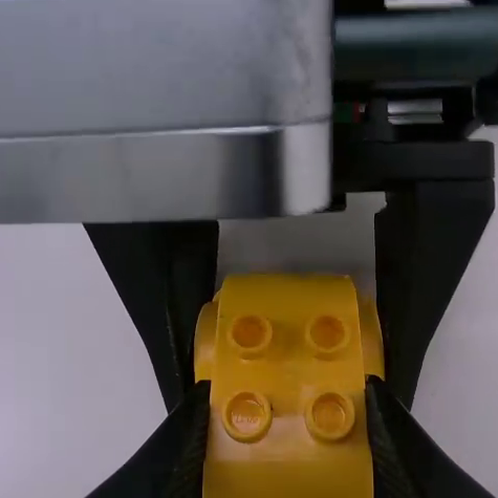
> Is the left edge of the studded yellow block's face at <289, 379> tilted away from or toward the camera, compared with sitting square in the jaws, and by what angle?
1 deg toward the camera
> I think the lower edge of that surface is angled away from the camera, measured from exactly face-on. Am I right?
no
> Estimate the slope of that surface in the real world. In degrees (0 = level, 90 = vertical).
4 deg
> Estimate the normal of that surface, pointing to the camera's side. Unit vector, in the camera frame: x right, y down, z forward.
(-0.07, -0.51, -0.86)
